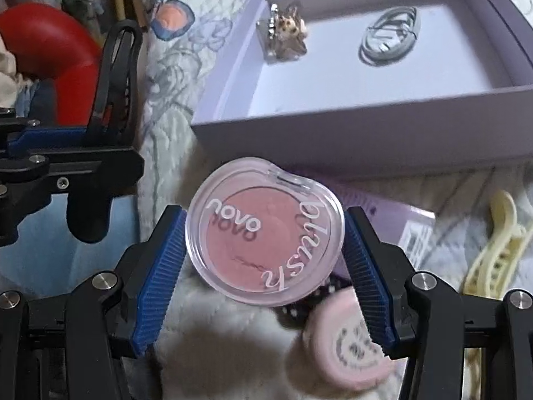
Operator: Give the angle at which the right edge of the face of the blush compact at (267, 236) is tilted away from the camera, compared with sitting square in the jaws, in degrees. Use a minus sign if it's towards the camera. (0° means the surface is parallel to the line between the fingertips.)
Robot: -10
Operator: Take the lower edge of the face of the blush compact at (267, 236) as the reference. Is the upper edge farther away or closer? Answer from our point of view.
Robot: Farther away
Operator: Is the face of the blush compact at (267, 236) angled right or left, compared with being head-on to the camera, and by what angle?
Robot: Left by 10°
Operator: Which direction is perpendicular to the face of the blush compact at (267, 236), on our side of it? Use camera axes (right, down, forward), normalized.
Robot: (-0.17, -0.37, -0.91)
